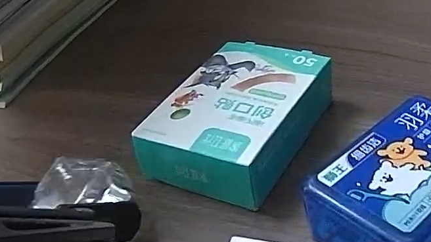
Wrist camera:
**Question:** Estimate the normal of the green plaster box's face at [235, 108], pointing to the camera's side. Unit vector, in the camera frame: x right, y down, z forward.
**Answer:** [-0.17, -0.79, -0.59]

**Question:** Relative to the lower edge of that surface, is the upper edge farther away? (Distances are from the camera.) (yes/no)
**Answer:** Yes.

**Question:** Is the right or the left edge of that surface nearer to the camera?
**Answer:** The right edge.

